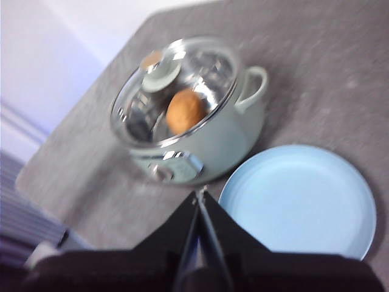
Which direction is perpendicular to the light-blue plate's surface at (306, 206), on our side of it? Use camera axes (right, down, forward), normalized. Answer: [-0.46, -0.54, -0.70]
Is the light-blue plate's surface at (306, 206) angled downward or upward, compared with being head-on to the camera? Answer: up
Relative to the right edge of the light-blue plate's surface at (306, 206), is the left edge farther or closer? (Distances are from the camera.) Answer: farther
